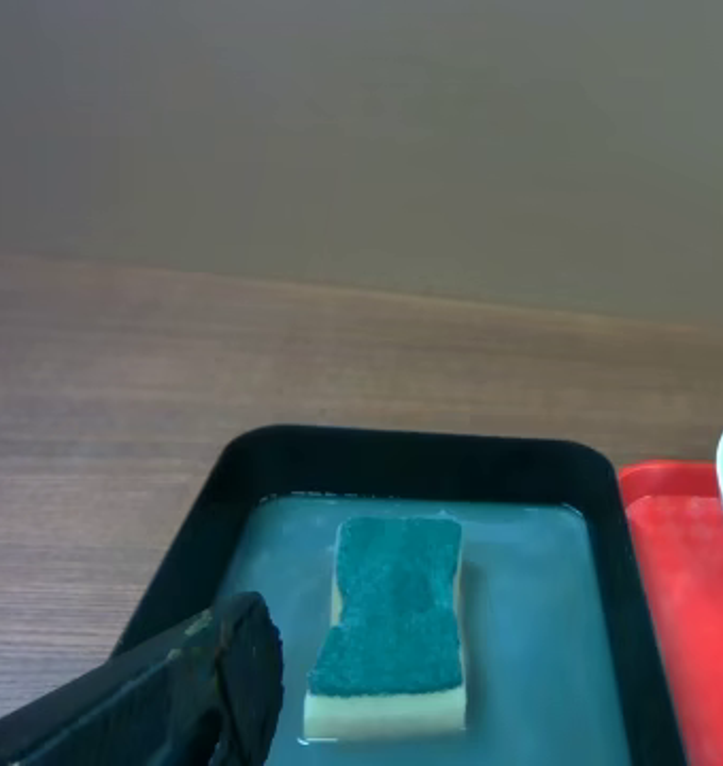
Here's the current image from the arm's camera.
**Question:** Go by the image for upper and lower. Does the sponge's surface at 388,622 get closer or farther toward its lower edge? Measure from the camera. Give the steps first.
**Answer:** Normal (right, down, forward): (-0.02, -0.87, -0.50)
Result: closer

